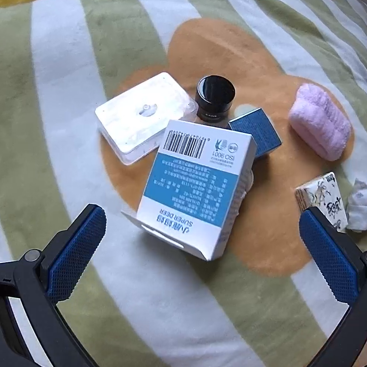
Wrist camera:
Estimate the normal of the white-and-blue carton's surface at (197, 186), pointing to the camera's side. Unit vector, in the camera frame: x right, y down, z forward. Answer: [-0.46, -0.16, -0.87]
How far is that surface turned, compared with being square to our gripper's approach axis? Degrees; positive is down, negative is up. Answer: -35
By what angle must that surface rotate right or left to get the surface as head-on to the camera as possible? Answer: turn it 24° right
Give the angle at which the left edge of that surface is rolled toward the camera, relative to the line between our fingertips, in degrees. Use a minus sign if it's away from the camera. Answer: -23
